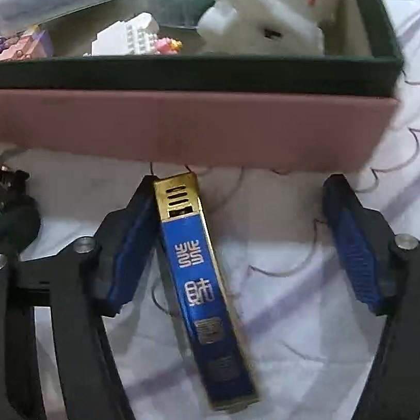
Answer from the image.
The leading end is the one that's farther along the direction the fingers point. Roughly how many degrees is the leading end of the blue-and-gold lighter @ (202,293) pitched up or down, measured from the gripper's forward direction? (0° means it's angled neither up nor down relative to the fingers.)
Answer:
37 deg up
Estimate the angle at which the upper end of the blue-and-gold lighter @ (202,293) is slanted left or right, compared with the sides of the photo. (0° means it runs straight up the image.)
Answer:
16 deg left
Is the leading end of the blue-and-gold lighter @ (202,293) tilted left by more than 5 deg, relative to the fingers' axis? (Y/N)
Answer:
Y
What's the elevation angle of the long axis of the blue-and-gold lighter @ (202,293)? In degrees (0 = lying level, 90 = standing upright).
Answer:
1 deg
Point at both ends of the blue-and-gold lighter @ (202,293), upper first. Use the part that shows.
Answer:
(173,175) and (239,406)
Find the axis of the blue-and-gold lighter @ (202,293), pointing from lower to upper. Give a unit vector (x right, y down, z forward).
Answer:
x=-0.24, y=-0.91, z=0.34
